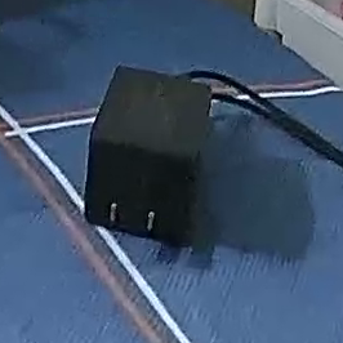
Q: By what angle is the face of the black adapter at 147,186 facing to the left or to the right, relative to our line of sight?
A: 7° left.
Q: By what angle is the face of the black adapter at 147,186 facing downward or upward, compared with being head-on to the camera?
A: 31° down.
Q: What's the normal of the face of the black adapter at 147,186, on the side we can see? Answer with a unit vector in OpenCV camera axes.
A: (-0.08, 0.49, -0.87)
